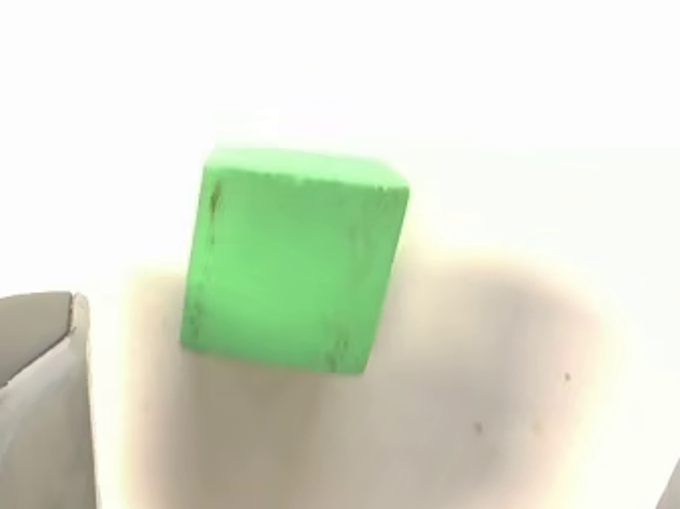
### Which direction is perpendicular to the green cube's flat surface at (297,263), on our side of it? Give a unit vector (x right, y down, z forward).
x=0.09, y=0.25, z=-0.96

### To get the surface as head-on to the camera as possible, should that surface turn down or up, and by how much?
turn it 15° up

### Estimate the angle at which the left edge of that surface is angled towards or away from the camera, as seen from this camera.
3° towards the camera

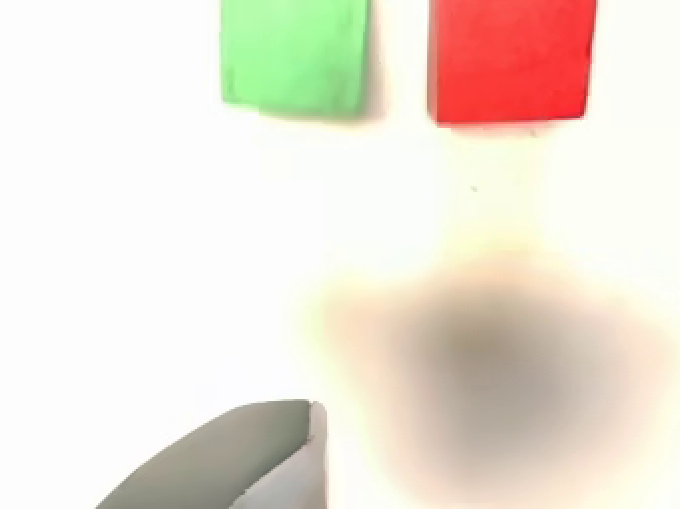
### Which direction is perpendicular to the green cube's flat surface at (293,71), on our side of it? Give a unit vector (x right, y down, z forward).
x=-0.02, y=0.27, z=-0.96

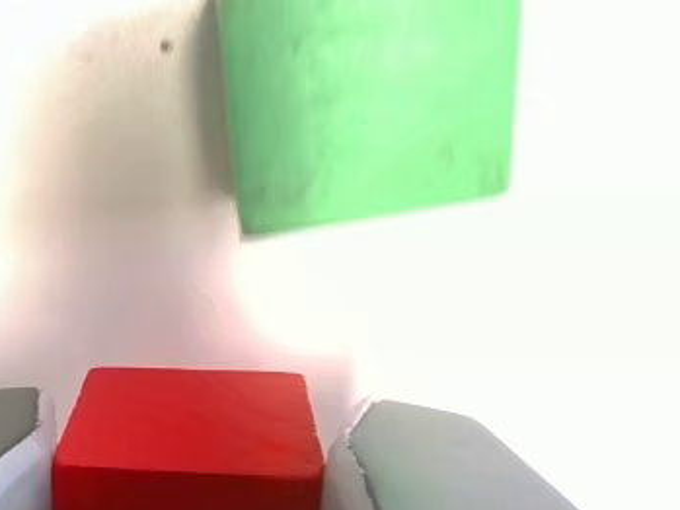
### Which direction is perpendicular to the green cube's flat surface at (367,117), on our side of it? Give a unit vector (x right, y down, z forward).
x=0.15, y=0.25, z=-0.96

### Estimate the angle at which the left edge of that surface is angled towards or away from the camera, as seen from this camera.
10° towards the camera

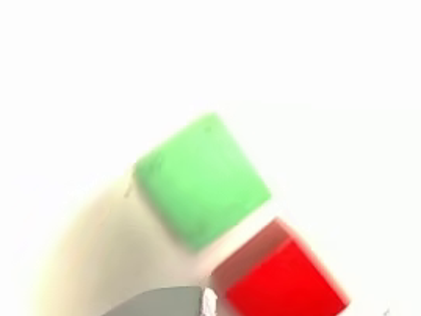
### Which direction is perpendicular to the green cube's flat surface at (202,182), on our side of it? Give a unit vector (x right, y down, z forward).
x=0.09, y=0.10, z=-0.99

